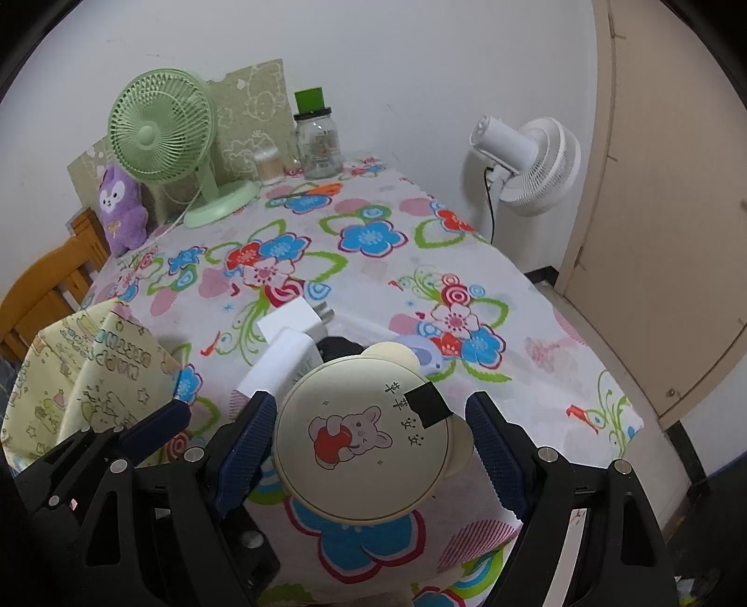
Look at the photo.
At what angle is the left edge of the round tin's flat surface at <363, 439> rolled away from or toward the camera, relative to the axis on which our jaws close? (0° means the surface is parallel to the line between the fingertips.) away by 5 deg
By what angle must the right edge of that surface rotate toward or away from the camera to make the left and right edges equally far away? turn it away from the camera by 6 deg
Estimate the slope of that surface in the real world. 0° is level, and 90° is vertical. 6 deg
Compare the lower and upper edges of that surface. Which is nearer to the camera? lower
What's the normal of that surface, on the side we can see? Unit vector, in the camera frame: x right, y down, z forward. (-0.07, -0.64, -0.77)
